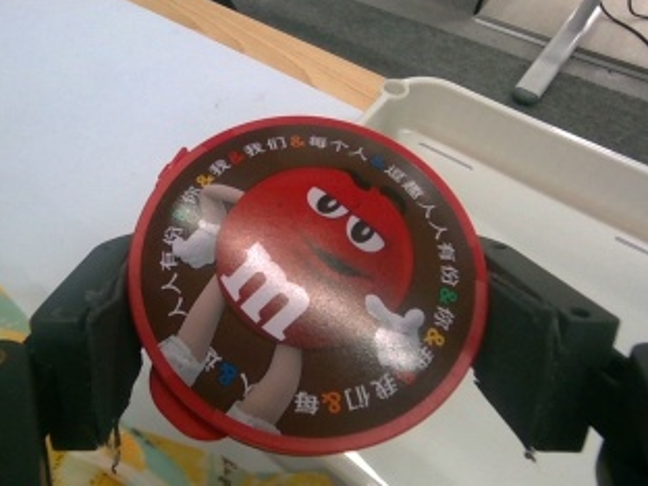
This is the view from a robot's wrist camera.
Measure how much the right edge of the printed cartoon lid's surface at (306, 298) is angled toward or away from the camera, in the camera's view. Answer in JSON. {"direction": "away", "degrees": 7}
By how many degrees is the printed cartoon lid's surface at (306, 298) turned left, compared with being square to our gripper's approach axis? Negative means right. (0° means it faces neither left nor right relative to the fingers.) -1
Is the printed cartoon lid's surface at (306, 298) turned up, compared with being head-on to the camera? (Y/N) Y
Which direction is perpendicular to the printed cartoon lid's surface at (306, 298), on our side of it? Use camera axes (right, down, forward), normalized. (0.15, -0.34, -0.93)
